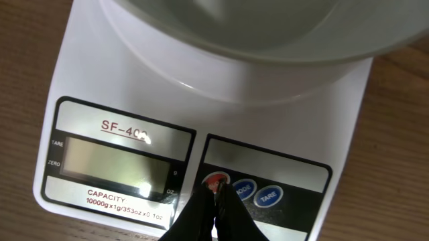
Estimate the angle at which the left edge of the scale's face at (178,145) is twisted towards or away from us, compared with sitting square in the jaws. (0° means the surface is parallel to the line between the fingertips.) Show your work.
Normal (right, down, forward): [0.04, 0.11, -0.99]
Line between the fingertips: [1.00, 0.01, -0.01]
Result: 3 degrees towards us
